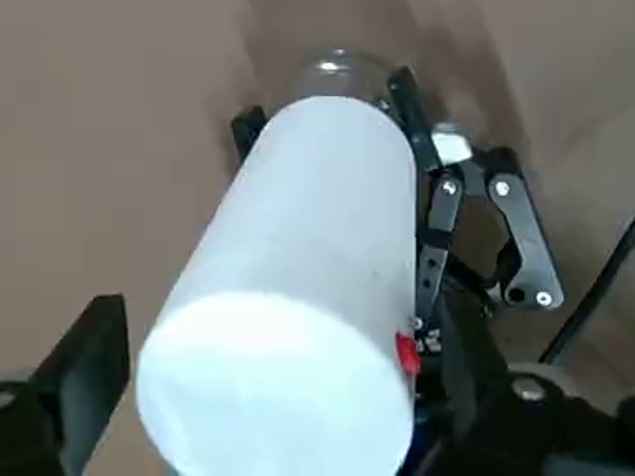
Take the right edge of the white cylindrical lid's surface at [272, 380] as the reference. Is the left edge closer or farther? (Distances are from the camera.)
farther
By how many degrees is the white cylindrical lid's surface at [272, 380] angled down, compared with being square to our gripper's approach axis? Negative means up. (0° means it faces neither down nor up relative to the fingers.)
6
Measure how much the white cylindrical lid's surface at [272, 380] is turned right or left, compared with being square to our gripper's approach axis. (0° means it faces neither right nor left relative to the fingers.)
6 degrees left
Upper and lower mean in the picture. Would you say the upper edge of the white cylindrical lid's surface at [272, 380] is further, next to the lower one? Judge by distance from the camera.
nope
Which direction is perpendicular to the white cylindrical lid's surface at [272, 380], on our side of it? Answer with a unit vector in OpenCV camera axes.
(-0.11, 0.45, -0.89)
